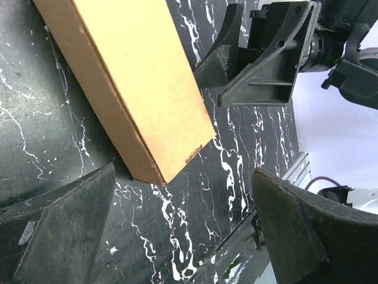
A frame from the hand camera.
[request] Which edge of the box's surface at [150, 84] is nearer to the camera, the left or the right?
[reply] Left.
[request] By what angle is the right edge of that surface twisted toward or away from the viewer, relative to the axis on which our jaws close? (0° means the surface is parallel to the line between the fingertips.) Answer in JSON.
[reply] {"direction": "away", "degrees": 47}
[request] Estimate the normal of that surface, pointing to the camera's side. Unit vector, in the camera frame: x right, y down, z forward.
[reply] (0.74, -0.05, -0.67)
